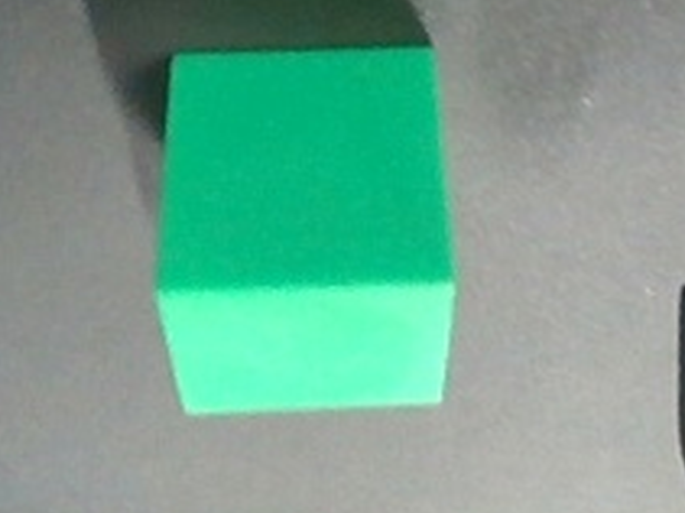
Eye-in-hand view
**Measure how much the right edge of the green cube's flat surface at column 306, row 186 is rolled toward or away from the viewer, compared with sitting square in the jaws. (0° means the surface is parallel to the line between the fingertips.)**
1° away

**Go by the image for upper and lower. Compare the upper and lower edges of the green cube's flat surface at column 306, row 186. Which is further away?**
upper

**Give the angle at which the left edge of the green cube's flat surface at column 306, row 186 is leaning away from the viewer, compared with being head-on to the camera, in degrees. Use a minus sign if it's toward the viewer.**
3

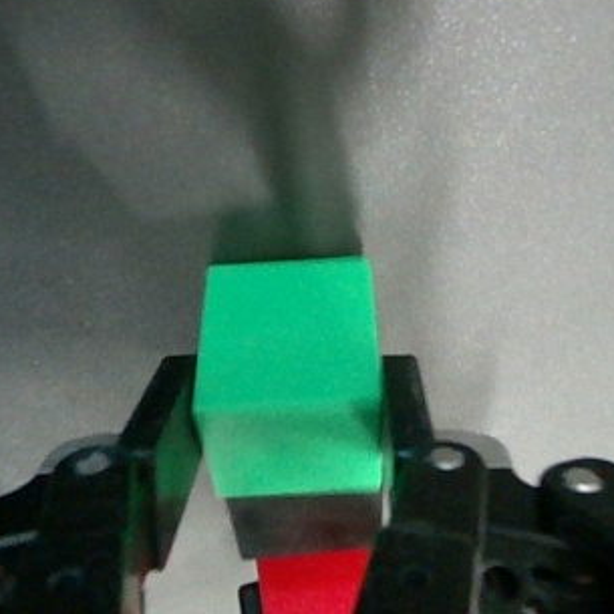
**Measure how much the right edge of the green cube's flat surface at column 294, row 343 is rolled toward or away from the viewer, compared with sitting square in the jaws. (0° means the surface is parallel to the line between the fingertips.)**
1° away

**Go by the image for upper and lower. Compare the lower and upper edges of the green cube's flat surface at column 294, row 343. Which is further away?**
upper

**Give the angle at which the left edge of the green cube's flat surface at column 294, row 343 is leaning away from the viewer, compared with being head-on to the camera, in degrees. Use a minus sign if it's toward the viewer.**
3

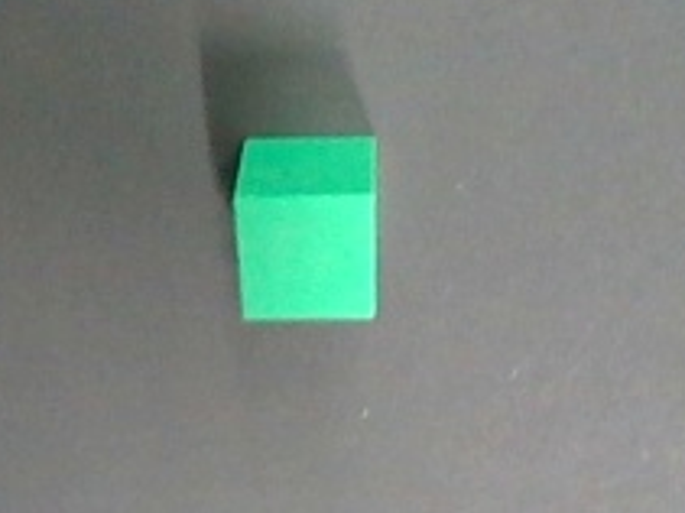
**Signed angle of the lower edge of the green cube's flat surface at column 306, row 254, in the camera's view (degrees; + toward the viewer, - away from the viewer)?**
-27

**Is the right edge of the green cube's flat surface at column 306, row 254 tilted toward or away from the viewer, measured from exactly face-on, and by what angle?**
6° toward

